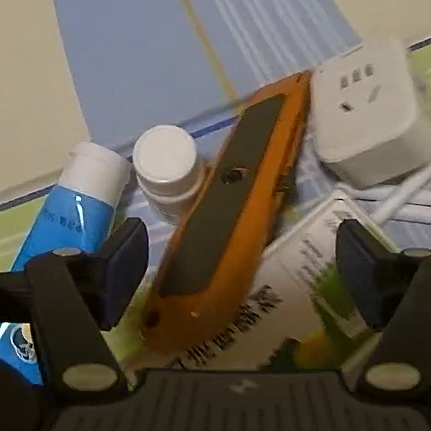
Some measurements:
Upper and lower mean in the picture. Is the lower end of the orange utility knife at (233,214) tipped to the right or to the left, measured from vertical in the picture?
To the left

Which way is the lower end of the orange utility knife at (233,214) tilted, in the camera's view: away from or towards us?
Towards us

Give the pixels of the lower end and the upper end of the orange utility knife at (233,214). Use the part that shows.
(167,359) and (297,67)

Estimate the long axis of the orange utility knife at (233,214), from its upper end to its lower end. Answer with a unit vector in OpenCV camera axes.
x=-0.37, y=0.79, z=-0.50

